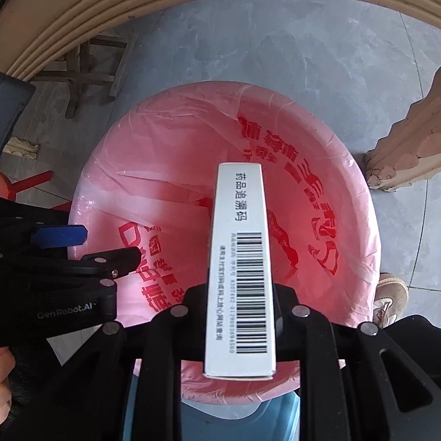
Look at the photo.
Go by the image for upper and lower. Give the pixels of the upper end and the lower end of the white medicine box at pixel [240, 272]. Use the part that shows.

[238, 162] and [241, 381]

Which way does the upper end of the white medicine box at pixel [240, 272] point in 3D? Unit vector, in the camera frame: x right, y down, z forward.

(0.04, -0.81, 0.59)

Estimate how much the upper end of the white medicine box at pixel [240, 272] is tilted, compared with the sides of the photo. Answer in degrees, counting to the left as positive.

1

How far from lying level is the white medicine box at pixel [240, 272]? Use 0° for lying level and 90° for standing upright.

33 deg

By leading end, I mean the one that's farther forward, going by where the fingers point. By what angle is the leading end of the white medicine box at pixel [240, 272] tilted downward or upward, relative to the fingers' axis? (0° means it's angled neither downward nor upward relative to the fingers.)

upward by 37 deg

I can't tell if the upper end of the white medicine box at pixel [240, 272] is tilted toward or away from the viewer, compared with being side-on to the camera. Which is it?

away from the viewer

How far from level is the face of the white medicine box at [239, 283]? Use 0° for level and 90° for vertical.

37 deg

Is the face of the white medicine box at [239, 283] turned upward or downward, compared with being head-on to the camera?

upward

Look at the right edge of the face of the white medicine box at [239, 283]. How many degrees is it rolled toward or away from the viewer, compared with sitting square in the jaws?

away from the viewer by 1 deg

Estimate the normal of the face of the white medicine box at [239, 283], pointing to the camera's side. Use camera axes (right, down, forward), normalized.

(-0.04, -0.59, -0.81)

